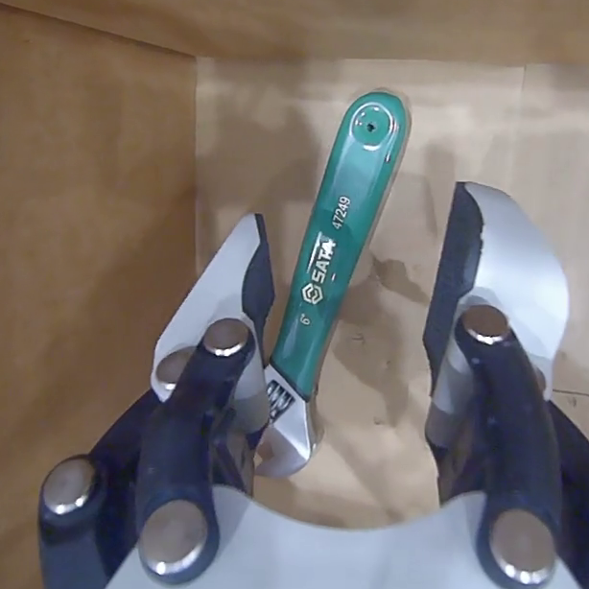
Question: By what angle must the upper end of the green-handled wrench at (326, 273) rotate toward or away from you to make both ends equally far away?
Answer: Turn it 25 deg away from me

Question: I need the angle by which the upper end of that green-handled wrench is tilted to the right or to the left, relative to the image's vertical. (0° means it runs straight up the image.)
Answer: 17 deg right

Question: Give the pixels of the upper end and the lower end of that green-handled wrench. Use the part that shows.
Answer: (382, 89) and (264, 474)

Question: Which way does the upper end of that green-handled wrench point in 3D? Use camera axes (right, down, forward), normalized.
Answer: (0.25, -0.88, -0.41)

